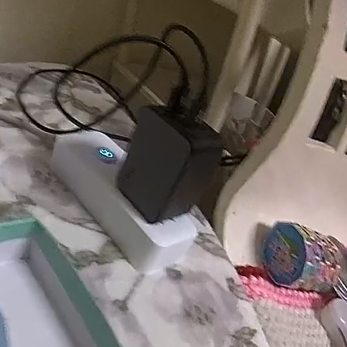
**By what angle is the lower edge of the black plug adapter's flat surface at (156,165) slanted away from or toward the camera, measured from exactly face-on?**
11° away from the camera

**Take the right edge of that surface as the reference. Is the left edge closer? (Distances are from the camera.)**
no

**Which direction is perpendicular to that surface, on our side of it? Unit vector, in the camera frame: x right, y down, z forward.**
(-0.60, 0.16, -0.78)

